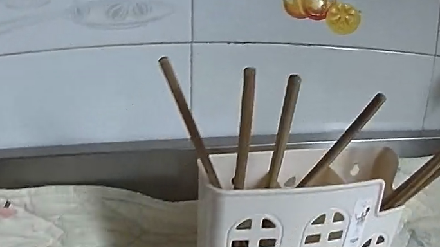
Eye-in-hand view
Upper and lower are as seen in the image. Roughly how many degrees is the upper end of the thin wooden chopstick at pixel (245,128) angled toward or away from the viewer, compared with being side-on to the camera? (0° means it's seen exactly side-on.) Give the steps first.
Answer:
Ends: upper (250,67); lower (238,189)
Axis, lower to upper (right, down, forward): [0.03, -0.75, -0.66]
Result: toward the viewer by 43 degrees
